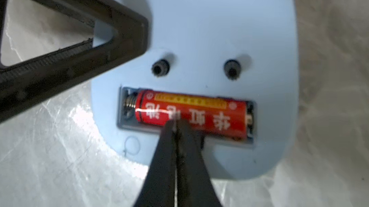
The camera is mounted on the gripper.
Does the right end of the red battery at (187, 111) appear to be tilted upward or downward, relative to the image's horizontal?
down

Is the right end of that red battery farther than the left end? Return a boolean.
false

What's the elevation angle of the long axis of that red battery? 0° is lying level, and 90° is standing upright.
1 deg

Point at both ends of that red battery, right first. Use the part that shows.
(252, 122) and (125, 101)

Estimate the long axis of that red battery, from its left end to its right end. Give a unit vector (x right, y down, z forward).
(0.98, 0.13, -0.18)

